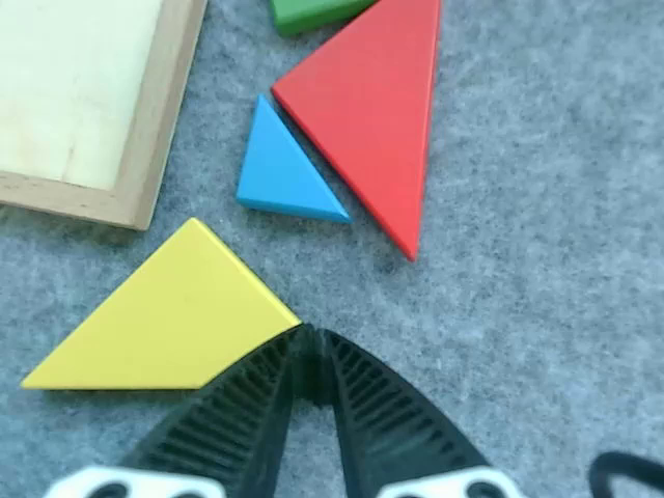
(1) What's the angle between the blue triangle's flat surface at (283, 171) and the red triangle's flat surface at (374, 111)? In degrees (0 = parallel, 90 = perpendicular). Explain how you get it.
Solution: Normal (right, down, forward): x=-0.07, y=-0.17, z=-0.98
Other normal: x=-0.13, y=-0.14, z=-0.98
Result: 4°
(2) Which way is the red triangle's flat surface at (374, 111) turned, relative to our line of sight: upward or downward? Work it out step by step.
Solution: Normal (right, down, forward): x=-0.13, y=-0.14, z=-0.98
Result: upward
